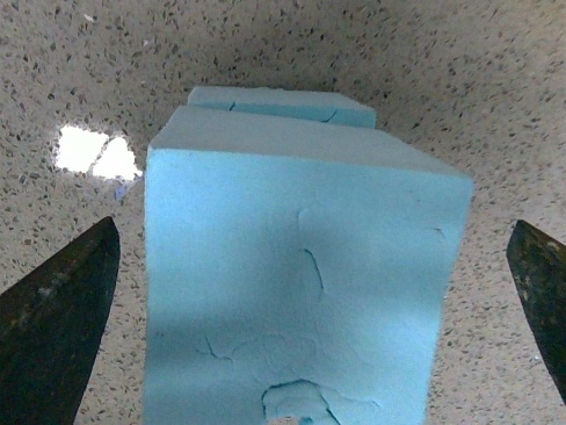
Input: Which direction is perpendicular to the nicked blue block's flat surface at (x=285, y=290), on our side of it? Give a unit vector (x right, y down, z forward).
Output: (0.13, 0.30, -0.94)
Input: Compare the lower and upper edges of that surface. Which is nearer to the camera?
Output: upper
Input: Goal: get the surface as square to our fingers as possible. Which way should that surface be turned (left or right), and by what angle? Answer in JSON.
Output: {"turn": "left", "degrees": 5}
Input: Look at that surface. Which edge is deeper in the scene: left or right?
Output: right
